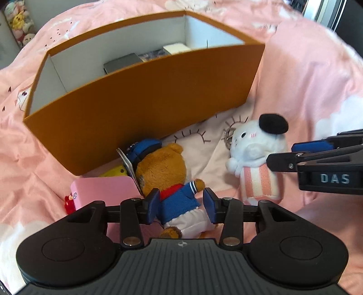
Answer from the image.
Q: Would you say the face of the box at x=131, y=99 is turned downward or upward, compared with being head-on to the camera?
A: Down
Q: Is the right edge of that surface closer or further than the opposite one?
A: Further
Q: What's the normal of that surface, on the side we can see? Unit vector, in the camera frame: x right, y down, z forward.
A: x=0.48, y=0.74, z=-0.46
